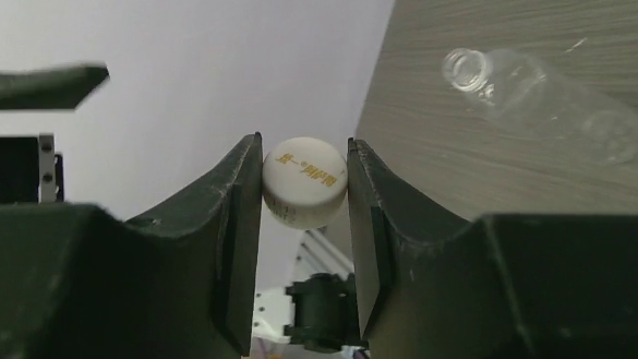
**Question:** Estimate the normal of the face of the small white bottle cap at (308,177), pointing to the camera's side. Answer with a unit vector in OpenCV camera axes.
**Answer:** (0.06, -0.56, -0.83)

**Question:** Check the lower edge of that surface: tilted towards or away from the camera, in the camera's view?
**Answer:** Towards the camera

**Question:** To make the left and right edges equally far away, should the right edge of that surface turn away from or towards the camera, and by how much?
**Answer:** Turn it 3° towards the camera

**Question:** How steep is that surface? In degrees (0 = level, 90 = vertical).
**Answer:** 64°

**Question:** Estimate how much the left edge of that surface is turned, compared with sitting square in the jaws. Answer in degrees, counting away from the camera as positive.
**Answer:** -3

